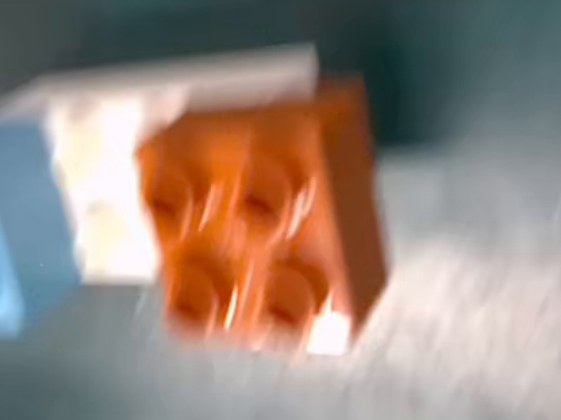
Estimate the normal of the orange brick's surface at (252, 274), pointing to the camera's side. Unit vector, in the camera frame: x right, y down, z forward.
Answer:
x=-0.33, y=0.25, z=-0.91
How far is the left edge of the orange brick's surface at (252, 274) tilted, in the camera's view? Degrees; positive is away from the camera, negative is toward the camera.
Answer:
22
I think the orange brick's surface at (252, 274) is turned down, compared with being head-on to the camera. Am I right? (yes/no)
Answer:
Yes
